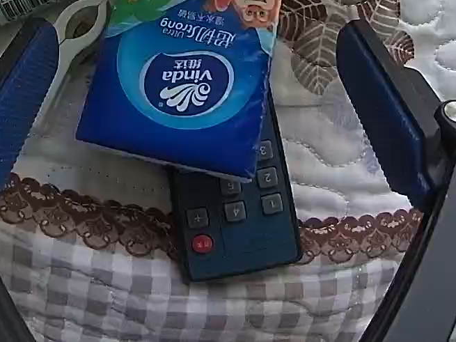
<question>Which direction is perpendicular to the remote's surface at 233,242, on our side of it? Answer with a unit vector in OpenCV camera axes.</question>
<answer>x=0.10, y=0.06, z=-0.99</answer>
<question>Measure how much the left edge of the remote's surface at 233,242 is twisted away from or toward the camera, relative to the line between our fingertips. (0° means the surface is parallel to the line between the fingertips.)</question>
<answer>1° toward the camera</answer>
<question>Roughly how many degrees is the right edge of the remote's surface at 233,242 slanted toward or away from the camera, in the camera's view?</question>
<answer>7° away from the camera</answer>
